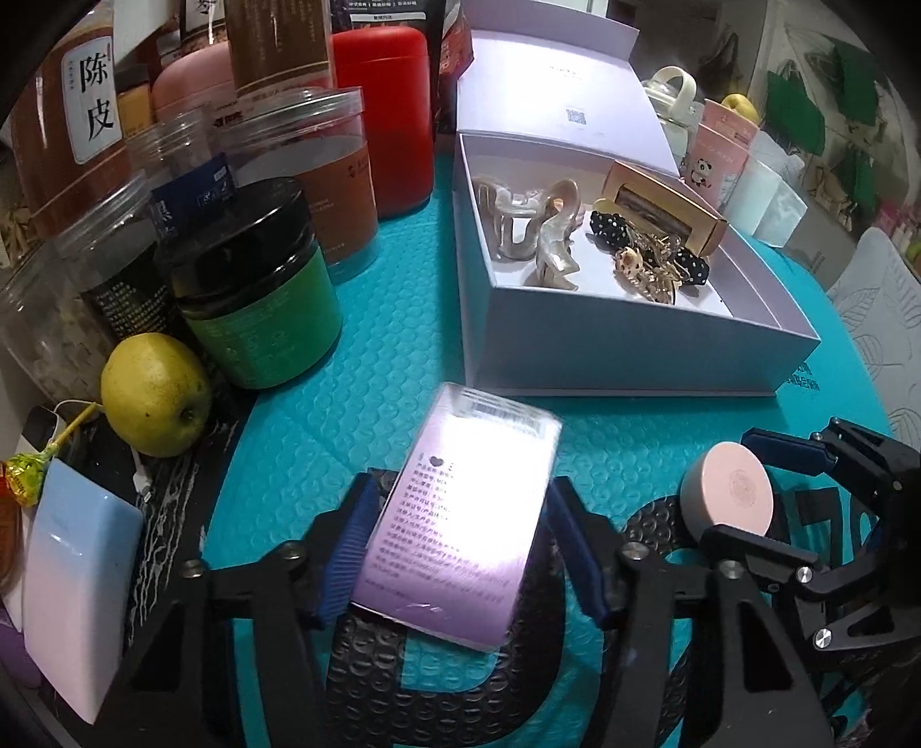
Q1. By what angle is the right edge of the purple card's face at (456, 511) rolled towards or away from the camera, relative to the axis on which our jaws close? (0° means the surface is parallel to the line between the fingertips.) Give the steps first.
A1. Normal (right, down, forward): (0.08, -0.57, -0.82)
Line between the fingertips: (1.00, 0.01, 0.02)
Result: away from the camera by 3°

